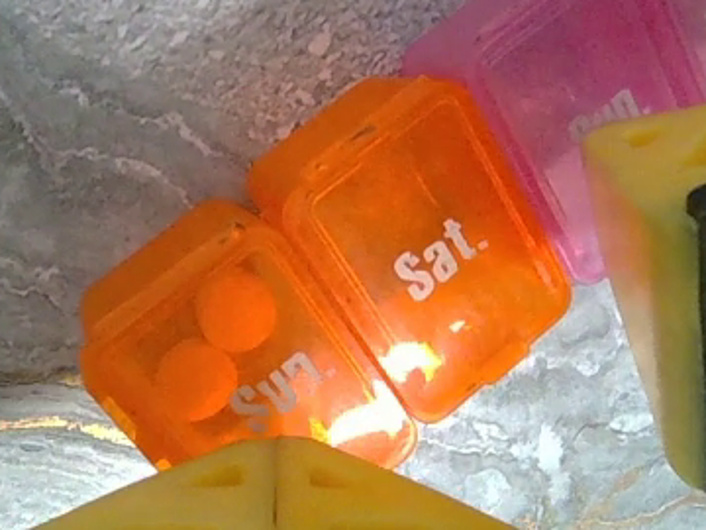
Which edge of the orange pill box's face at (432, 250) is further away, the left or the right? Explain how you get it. Normal (right, down, forward): (0.38, 0.21, -0.90)
Result: Right.
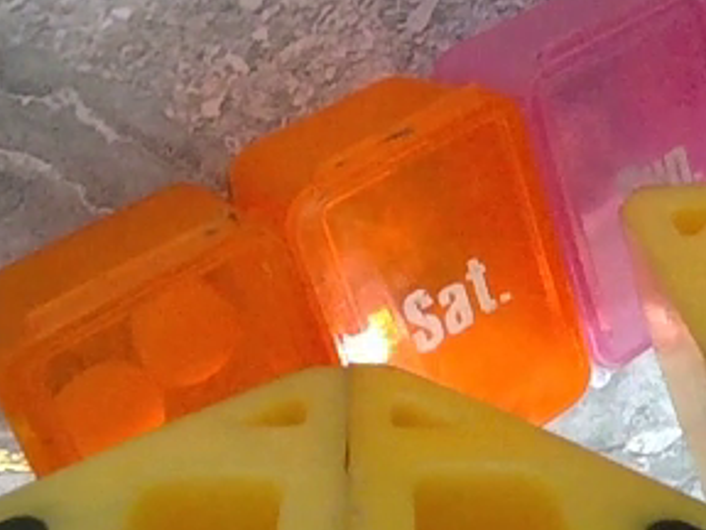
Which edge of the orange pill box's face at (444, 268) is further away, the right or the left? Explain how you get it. Normal (right, down, forward): (0.45, 0.23, -0.86)
Result: Right.
